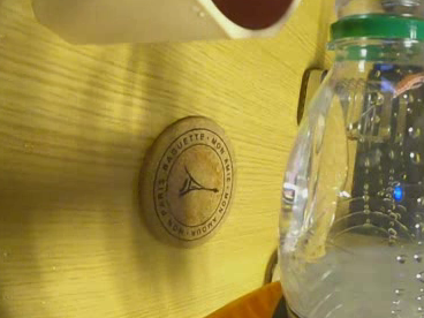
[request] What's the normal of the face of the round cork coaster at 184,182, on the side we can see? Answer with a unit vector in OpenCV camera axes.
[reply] x=0.74, y=0.03, z=-0.67
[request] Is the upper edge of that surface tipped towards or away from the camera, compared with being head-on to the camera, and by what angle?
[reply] Towards the camera by 6°
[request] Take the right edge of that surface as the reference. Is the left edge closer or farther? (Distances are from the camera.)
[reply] Closer
